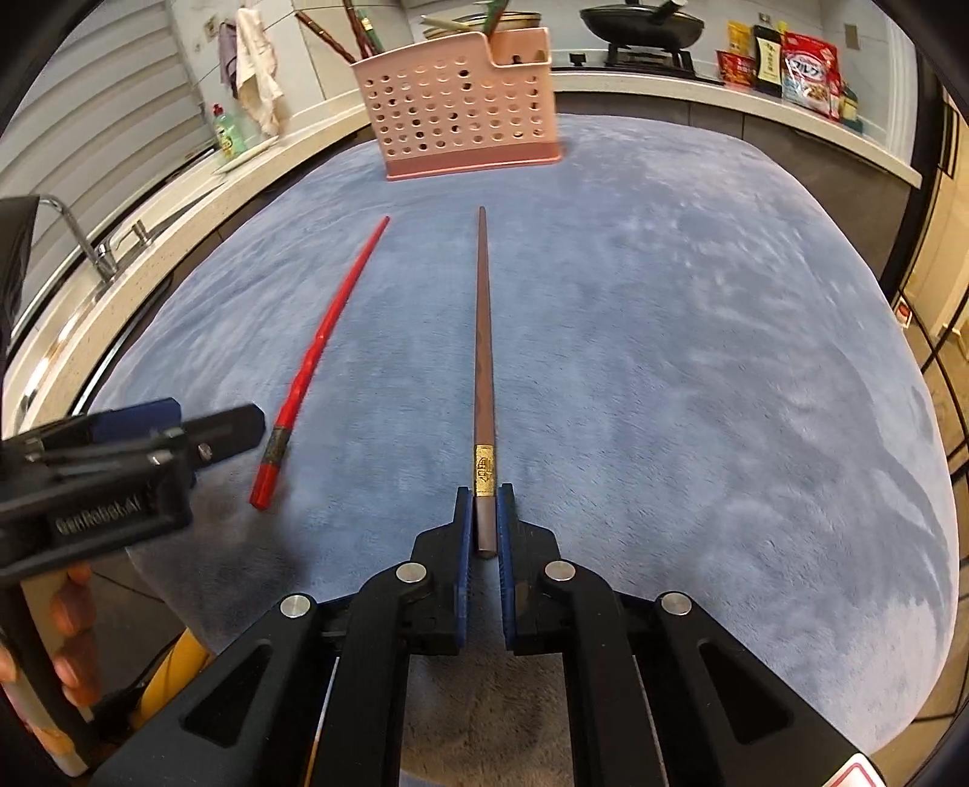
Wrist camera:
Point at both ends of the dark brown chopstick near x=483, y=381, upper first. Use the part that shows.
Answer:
x=482, y=206 and x=485, y=557
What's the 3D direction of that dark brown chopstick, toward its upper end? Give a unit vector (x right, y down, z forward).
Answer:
[-0.01, -0.79, 0.61]
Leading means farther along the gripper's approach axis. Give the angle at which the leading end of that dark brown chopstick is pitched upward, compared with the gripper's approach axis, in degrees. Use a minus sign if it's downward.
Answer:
39
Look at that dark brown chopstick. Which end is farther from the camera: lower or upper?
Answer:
The upper end
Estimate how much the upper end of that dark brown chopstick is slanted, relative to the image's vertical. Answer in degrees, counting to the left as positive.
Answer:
1
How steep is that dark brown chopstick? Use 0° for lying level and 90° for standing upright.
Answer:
1 deg
